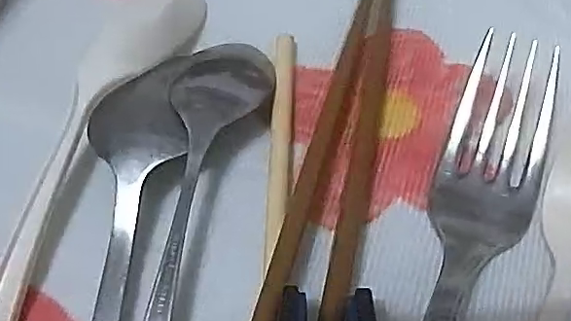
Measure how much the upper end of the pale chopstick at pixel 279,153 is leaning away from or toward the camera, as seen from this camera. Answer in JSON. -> {"direction": "away", "degrees": 35}
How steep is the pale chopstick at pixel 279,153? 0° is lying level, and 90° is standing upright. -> 1°
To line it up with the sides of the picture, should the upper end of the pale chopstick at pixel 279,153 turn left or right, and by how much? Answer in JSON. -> {"turn": "left", "degrees": 4}
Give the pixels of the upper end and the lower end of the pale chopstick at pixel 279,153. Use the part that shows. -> 287,34 and 273,273
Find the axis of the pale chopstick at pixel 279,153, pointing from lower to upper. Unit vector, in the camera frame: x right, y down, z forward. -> (0.05, -0.84, 0.55)
